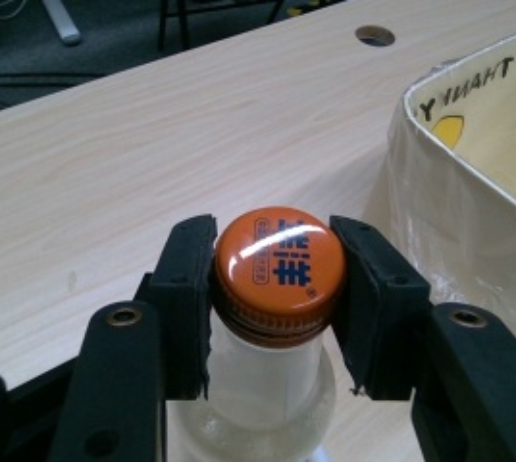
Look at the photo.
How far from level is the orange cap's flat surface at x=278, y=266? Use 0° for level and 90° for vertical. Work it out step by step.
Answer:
Normal (right, down, forward): x=0.04, y=-0.61, z=-0.79
Up: x=0.08, y=-0.57, z=-0.82
Result: 3°.
